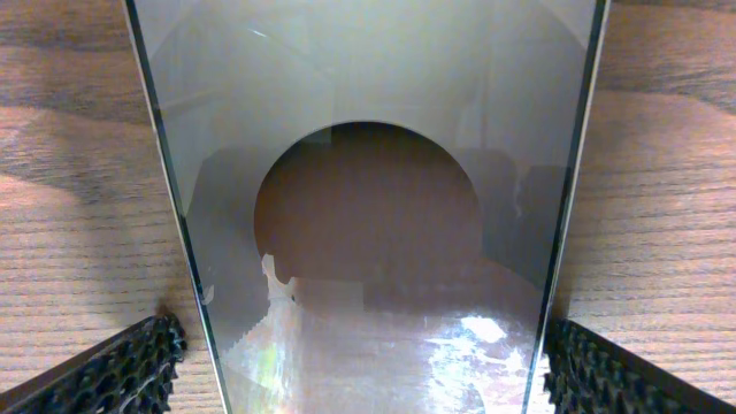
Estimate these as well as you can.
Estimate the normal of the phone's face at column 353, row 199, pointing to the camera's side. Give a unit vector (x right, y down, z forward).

[0.01, 0.42, -0.91]

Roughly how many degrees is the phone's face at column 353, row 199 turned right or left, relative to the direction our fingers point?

1° right

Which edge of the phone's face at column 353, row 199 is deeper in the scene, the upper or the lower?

Lower

